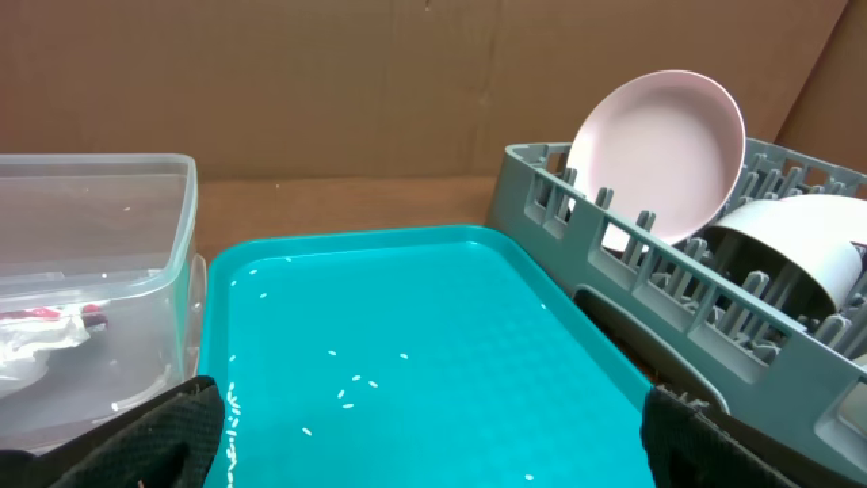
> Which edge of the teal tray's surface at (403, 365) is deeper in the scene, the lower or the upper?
Upper.
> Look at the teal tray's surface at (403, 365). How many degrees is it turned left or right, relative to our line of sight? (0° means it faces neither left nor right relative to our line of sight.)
Right by 6 deg.
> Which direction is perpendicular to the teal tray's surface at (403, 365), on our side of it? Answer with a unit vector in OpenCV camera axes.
(0.12, -0.85, -0.51)
